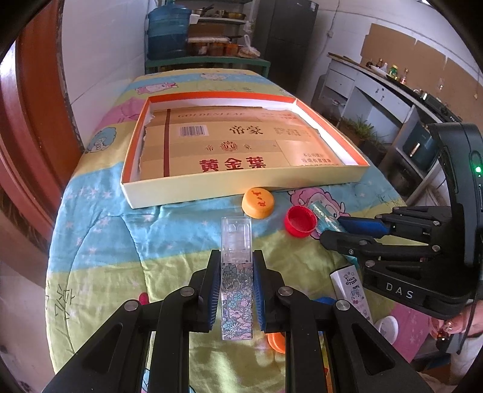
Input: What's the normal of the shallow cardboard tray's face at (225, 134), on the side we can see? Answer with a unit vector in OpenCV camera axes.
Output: (0.15, -0.67, -0.73)
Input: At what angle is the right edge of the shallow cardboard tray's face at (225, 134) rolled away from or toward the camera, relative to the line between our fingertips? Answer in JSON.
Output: {"direction": "away", "degrees": 7}
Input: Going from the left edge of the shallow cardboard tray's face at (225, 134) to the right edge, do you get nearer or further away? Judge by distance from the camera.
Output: Further away.
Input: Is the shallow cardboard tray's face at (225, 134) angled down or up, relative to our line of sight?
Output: Up.
